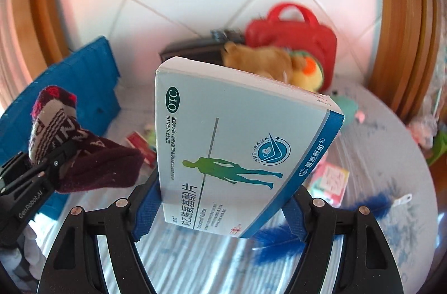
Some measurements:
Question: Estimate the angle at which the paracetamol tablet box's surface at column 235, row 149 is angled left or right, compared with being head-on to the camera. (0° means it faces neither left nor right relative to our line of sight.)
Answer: Left by 3 deg

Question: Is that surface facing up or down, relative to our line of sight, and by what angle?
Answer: Down by 39 deg

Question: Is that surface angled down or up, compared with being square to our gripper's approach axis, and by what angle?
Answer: Down by 14 deg

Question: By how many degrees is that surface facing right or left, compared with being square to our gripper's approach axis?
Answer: Left by 6 deg

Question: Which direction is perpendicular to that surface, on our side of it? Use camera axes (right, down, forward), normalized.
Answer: (-0.10, 0.61, -0.79)

